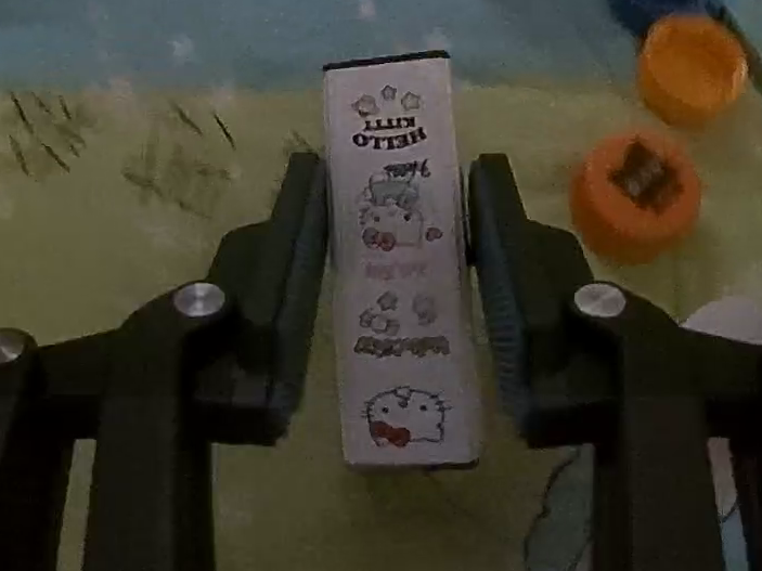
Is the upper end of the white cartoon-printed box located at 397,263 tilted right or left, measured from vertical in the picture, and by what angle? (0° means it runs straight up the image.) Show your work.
Ends: upper 381,55; lower 415,468
Result: Left by 5 degrees
